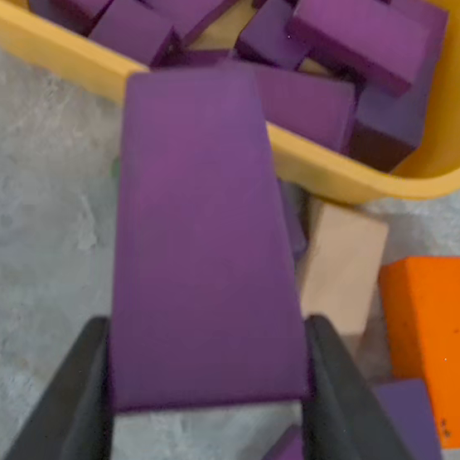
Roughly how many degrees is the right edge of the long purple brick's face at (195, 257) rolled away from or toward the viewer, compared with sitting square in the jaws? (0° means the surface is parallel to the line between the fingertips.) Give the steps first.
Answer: Normal (right, down, forward): x=0.06, y=-0.35, z=-0.94
Line between the fingertips: x=1.00, y=-0.01, z=0.03
Result: away by 2°
